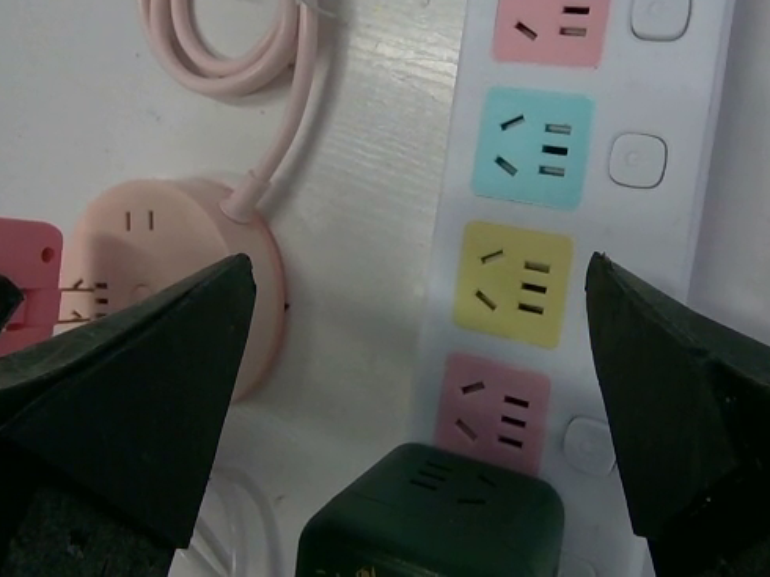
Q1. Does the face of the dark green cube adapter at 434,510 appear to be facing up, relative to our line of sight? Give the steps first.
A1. Normal (right, down, forward): [0.11, -0.97, -0.20]
Result: yes

